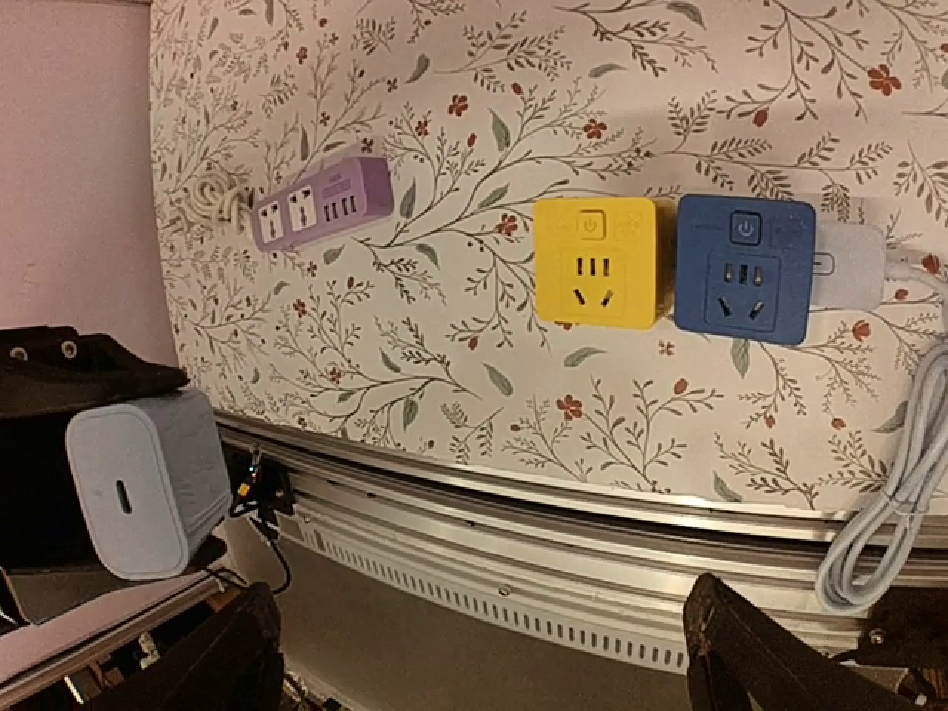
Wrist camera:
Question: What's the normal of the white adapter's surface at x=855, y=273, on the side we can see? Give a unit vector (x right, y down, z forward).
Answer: [-0.54, 0.24, -0.81]

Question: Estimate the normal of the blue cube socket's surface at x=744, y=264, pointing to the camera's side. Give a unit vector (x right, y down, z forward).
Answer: [-0.56, 0.24, -0.79]

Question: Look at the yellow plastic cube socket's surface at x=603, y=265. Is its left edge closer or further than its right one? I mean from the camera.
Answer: Further.

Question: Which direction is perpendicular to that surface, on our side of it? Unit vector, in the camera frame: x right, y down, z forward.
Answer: [-0.54, 0.26, -0.80]

